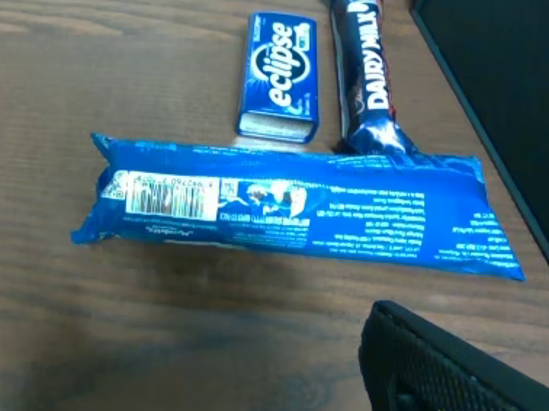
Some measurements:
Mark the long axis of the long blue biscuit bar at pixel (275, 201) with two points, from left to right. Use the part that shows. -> (77, 184) and (526, 222)
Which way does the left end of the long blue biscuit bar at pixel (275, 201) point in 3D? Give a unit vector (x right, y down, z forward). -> x=-0.97, y=-0.07, z=-0.24
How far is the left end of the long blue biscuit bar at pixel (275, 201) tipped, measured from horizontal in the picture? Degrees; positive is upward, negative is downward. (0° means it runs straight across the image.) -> 5
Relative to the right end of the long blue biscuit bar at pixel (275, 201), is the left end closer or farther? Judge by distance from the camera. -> Closer
